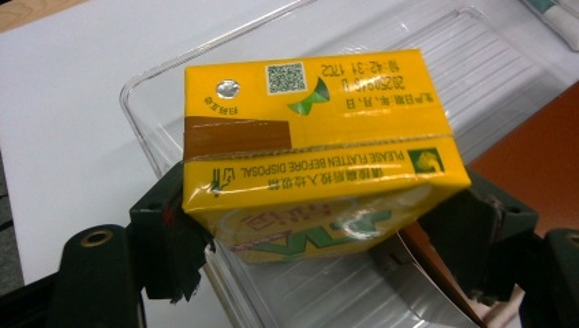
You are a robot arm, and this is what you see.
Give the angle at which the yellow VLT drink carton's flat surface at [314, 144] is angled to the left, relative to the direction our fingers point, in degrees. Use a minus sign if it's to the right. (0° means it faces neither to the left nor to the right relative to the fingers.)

0

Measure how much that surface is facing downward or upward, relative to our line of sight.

up by 23°

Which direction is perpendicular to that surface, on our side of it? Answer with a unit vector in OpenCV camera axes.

x=0.00, y=-0.33, z=-0.94

